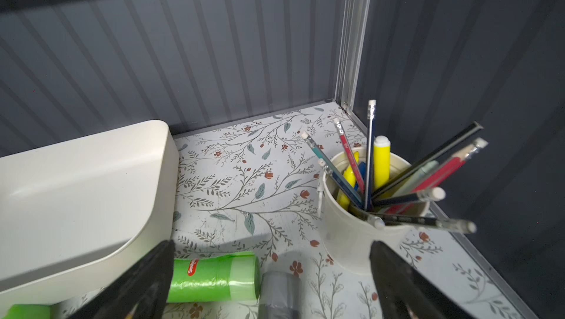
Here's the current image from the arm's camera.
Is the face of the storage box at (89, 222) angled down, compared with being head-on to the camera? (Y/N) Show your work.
Normal (right, down, forward): (-0.05, -0.68, -0.73)
Result: N
